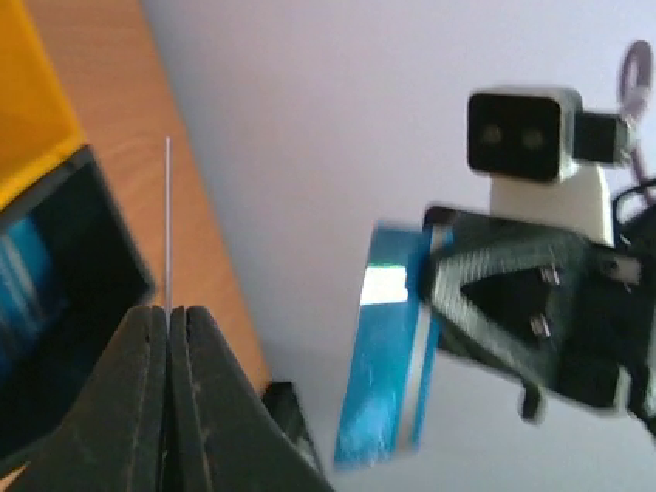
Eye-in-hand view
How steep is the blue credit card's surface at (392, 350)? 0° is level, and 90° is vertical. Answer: 40 degrees.
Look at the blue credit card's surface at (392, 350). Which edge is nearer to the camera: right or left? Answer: The left edge.
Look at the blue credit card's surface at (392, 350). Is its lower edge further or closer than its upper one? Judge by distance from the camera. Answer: Further.
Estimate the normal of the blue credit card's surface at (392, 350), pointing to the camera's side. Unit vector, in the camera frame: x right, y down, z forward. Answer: [0.65, 0.14, -0.74]
